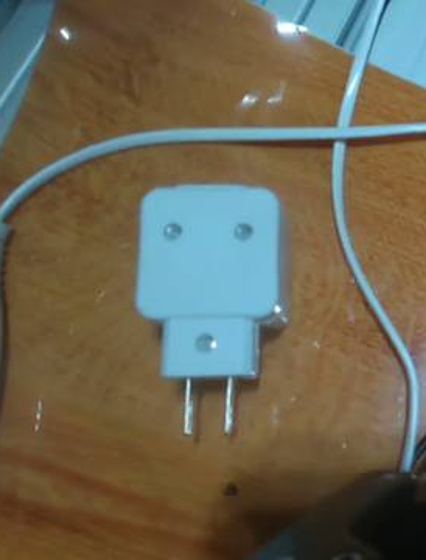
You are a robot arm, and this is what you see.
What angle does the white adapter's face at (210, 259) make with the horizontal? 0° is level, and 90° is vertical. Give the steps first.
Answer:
Normal (right, down, forward): [-0.23, -0.22, -0.95]
Up: [-0.24, -0.25, -0.94]
Result: 2°
